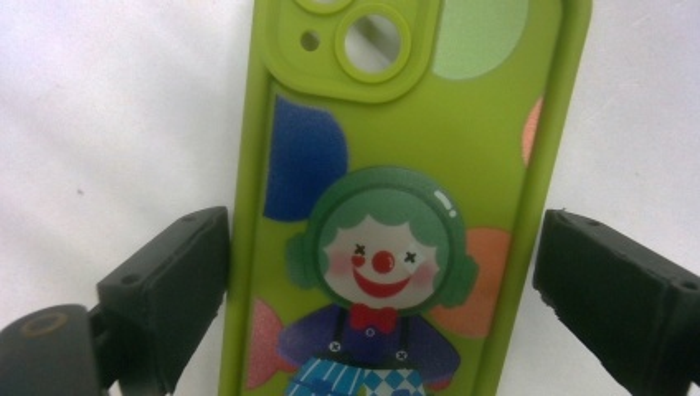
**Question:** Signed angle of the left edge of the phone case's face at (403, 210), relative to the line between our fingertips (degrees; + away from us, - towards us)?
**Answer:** 1

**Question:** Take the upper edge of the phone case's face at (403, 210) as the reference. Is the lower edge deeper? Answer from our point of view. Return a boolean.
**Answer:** true

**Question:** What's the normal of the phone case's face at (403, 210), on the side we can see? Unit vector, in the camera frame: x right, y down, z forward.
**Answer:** (-0.02, 0.19, -0.98)

